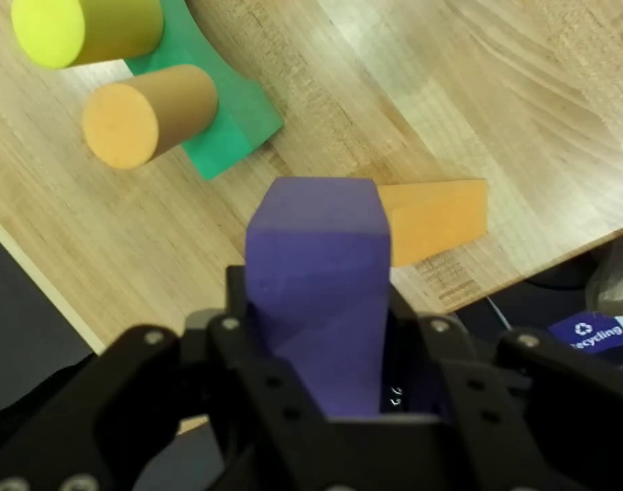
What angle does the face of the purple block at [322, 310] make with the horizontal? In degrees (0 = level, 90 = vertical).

16 degrees

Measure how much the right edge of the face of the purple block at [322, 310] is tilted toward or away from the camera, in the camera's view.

2 degrees away

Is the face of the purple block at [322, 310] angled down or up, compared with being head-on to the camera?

down

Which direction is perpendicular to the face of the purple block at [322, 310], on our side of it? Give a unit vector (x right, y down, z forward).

[0.02, 0.23, -0.97]

